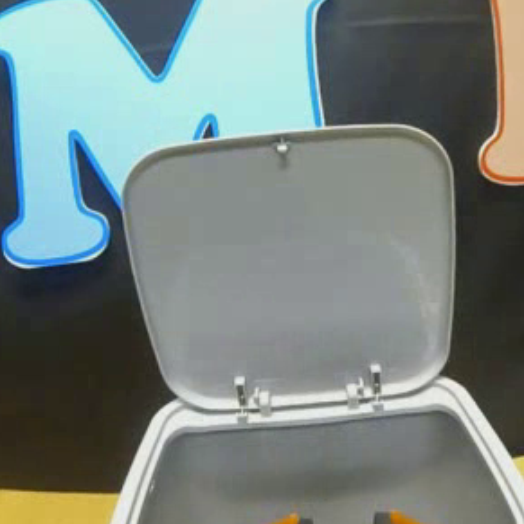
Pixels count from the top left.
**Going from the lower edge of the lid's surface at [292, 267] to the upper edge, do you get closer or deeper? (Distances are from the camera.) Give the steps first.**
Normal (right, down, forward): [-0.06, 0.37, -0.93]
Result: closer

